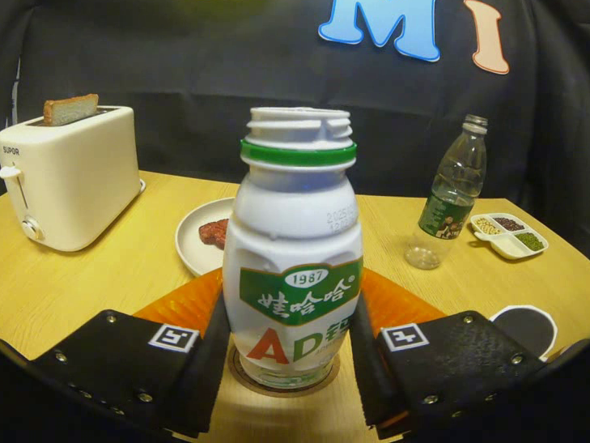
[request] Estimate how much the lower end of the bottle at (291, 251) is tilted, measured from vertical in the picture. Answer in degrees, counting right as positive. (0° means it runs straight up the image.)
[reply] -5
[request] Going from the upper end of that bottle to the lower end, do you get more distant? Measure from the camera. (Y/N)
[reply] Y
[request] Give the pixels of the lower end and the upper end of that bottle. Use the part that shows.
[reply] (278, 389) and (304, 107)
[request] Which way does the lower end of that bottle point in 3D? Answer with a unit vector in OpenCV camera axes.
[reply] (-0.07, 0.95, 0.30)
